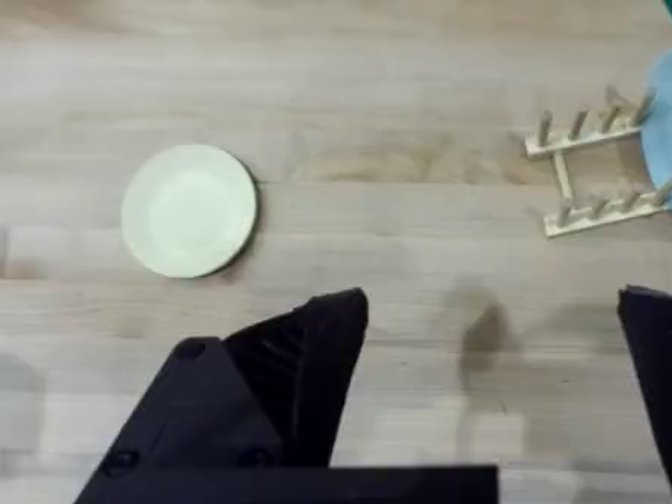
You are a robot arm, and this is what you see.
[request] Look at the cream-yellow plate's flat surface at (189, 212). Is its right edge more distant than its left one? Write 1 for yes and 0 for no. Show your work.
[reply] Normal (right, down, forward): (-0.34, -0.17, -0.93)
Result: 0
